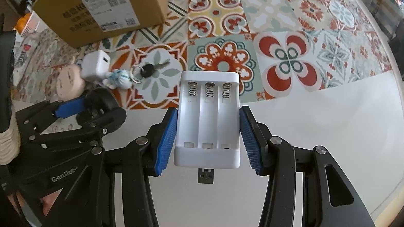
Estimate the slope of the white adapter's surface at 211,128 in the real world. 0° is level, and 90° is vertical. 6°.
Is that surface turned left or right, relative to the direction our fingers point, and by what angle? 1° left.
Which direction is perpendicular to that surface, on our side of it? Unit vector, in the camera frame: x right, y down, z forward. (-0.05, -0.10, -0.99)
